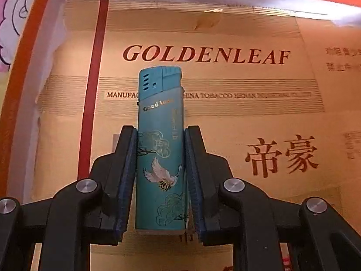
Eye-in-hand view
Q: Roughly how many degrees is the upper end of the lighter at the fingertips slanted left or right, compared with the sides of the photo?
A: 1 degree right.
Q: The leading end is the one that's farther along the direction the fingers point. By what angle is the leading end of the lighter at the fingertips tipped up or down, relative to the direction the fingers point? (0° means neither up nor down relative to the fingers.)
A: 43 degrees up.
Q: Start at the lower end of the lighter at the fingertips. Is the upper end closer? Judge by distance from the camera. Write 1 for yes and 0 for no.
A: 0
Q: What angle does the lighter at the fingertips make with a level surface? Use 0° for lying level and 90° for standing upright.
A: 1 degree.
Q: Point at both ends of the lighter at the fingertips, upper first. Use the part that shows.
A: column 163, row 66 and column 160, row 234
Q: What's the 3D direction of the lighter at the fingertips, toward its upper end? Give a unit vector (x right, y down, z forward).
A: [-0.01, -0.96, 0.28]
